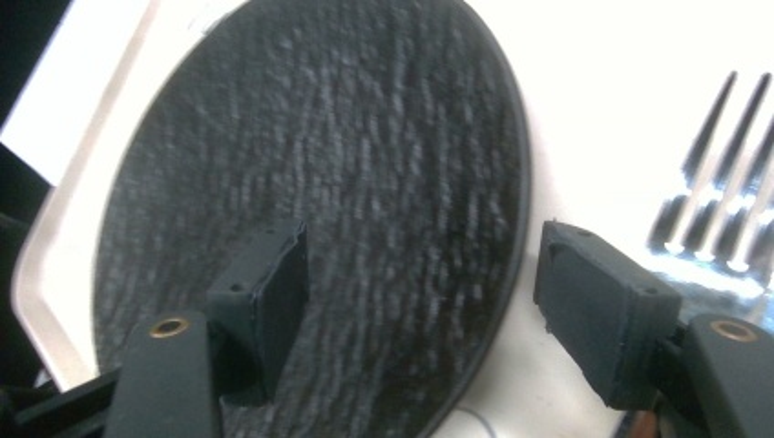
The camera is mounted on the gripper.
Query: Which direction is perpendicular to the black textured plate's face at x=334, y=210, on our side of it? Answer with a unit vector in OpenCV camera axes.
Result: [-0.43, -0.23, -0.87]
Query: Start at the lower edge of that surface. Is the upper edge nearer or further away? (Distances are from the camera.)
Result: further away
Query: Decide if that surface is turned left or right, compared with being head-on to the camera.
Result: left
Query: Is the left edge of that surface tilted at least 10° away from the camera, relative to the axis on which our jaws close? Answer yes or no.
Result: yes
